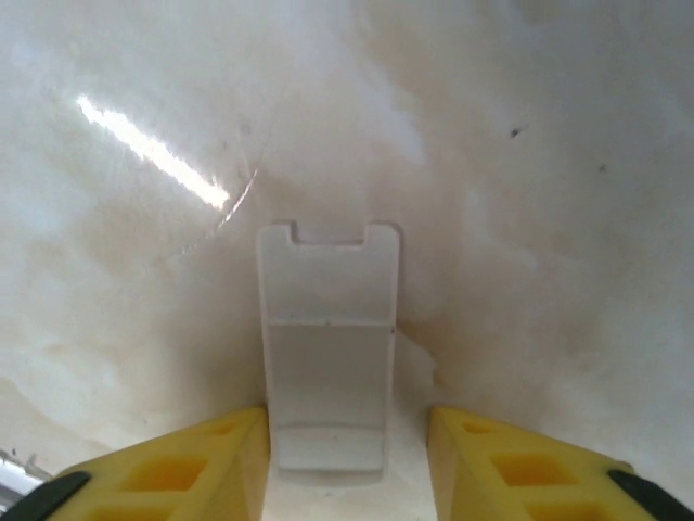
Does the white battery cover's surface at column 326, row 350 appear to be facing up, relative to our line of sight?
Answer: Nope
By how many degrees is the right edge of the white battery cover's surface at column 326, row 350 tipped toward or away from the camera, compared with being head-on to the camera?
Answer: 4° toward the camera
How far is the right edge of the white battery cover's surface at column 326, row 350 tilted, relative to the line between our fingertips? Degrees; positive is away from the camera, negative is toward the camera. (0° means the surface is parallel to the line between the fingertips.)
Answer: -1
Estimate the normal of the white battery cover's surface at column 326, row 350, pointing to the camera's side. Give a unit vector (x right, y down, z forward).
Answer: (-0.02, 0.38, -0.92)
